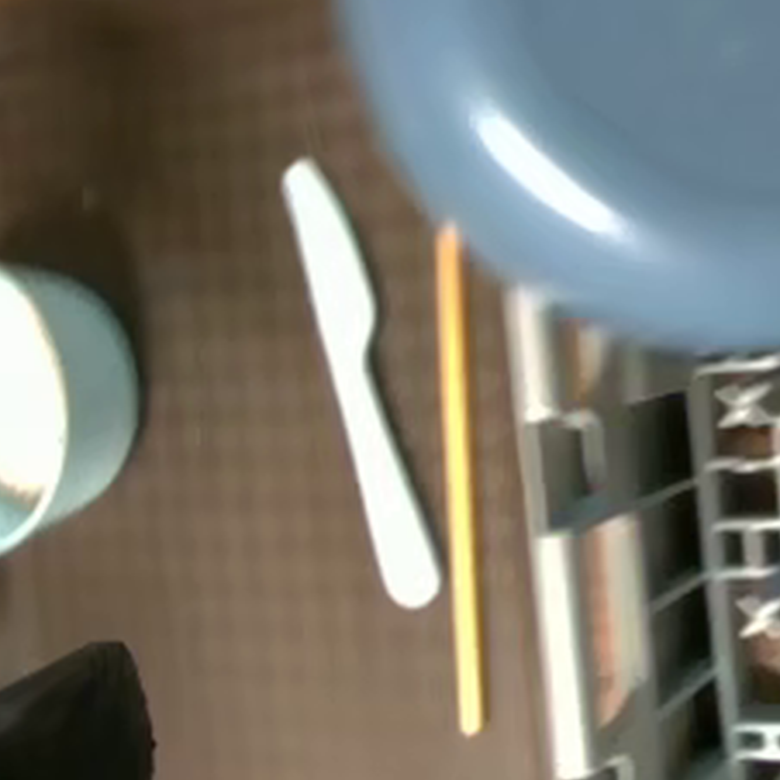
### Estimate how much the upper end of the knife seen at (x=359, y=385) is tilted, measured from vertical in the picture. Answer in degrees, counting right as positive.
-14

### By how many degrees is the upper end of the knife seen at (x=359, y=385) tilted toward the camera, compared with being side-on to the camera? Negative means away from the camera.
-4

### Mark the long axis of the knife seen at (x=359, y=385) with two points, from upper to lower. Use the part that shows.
(x=305, y=159) and (x=414, y=608)

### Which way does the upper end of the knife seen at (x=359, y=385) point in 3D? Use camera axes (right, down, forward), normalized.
[-0.23, -0.97, 0.06]

